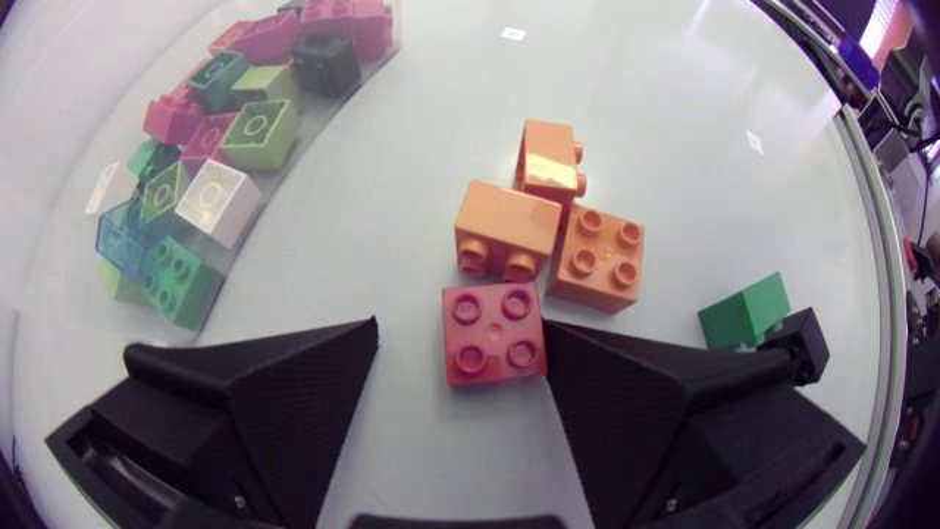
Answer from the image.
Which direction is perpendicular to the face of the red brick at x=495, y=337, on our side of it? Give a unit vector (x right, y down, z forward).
x=0.03, y=-0.32, z=-0.95
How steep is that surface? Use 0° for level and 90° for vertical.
2 degrees
